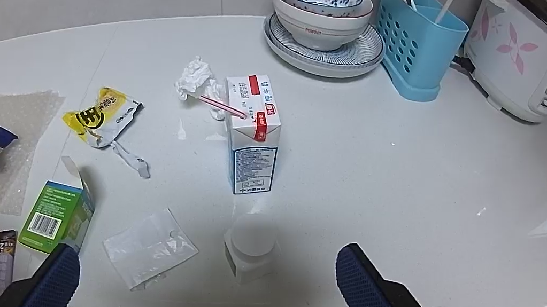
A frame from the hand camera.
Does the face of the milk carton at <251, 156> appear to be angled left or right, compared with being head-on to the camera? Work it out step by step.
Normal (right, down, forward): (0.17, 0.80, -0.58)
Result: right
